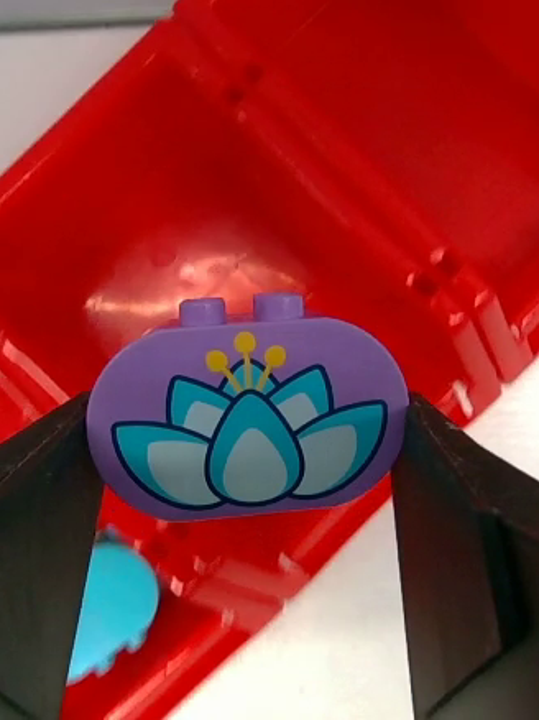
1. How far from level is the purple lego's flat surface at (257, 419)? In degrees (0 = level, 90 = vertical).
12 degrees
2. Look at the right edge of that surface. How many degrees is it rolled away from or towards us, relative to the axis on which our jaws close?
6 degrees away
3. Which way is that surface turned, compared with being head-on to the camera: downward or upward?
down
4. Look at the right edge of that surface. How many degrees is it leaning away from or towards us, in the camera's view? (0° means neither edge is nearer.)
5 degrees away
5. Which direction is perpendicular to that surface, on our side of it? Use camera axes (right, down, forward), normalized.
(0.10, 0.18, -0.98)
